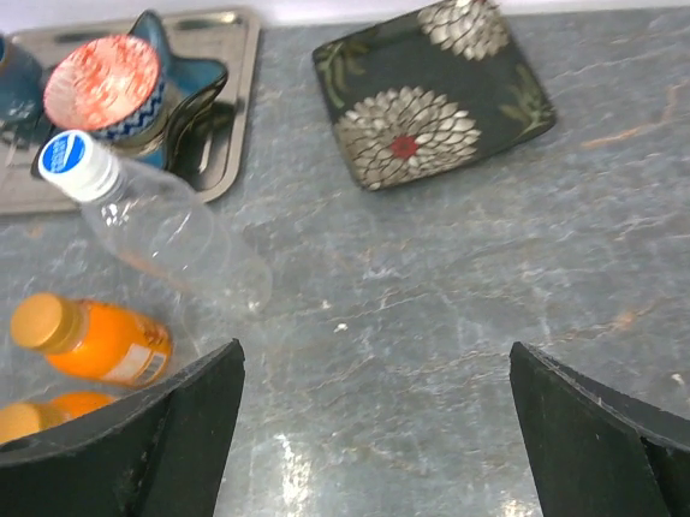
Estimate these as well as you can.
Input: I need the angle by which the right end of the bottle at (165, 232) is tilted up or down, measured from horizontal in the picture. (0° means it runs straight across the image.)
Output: 35° down
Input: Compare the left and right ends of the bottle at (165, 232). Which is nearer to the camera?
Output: the left end
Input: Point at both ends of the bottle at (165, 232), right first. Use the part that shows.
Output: (264, 302) and (45, 146)
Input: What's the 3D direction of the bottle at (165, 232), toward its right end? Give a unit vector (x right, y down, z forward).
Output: (0.32, 0.42, 0.85)
